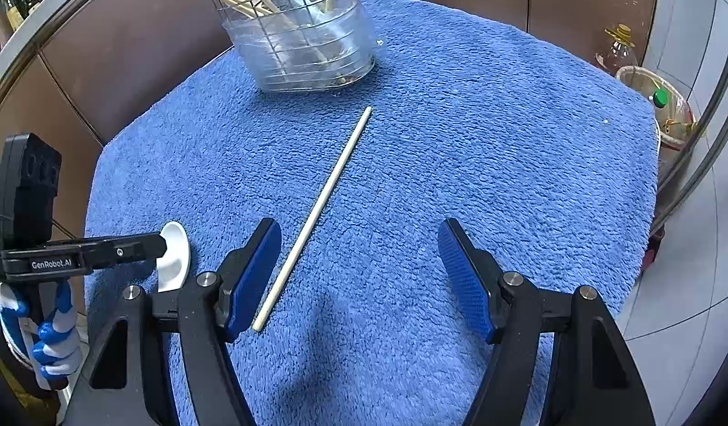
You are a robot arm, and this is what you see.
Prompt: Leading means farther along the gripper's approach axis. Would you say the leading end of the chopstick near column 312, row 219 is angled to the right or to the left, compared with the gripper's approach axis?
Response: right

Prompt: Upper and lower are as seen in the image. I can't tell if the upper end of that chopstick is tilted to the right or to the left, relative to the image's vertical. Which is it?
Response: right

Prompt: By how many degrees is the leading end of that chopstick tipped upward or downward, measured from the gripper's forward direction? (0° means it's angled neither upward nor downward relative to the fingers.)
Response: 39 degrees up

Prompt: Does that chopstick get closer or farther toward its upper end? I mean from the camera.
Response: farther

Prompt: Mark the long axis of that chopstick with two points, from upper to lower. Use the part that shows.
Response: column 370, row 106 and column 256, row 332

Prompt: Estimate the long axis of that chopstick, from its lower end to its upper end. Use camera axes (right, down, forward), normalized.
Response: x=0.36, y=-0.85, z=0.38

